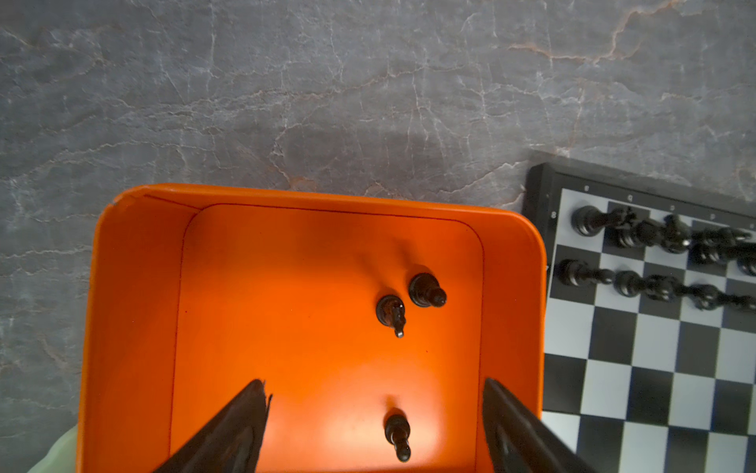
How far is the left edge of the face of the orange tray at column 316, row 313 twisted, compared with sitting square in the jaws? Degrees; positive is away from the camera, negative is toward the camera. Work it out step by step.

Normal (right, down, forward): [0.12, -0.03, -0.99]
Line between the fingertips: [1.00, 0.00, 0.02]
Result: -6

